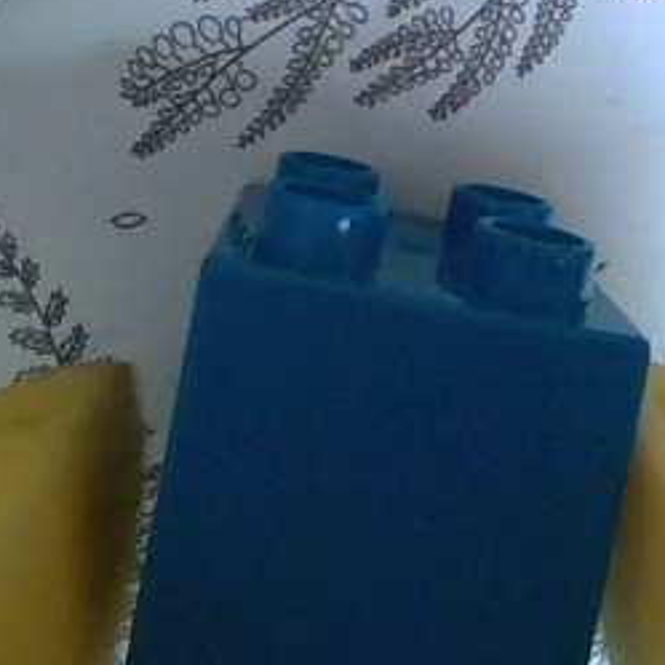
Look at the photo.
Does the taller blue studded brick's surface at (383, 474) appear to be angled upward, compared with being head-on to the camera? No
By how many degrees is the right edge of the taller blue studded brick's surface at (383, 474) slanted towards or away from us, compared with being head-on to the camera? Away from us by 3 degrees
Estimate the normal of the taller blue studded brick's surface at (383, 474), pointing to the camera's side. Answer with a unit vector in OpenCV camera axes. x=0.01, y=0.29, z=-0.96
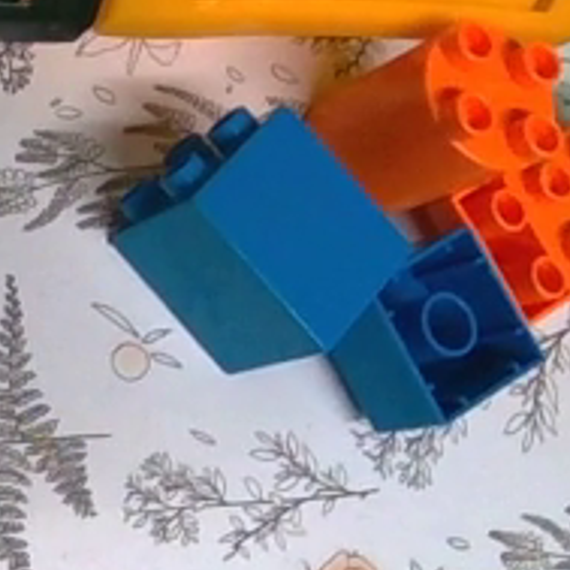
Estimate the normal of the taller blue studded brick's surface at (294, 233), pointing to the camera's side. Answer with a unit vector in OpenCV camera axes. x=0.57, y=-0.20, z=-0.80
